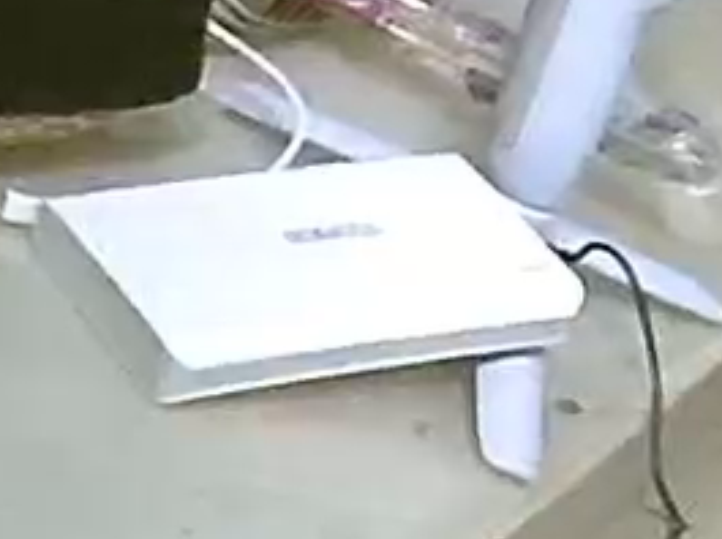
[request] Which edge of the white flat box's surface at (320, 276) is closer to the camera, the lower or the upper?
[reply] Lower.
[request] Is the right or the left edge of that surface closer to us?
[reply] Left.
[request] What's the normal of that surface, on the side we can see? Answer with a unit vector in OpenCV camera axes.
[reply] [0.28, -0.76, -0.59]
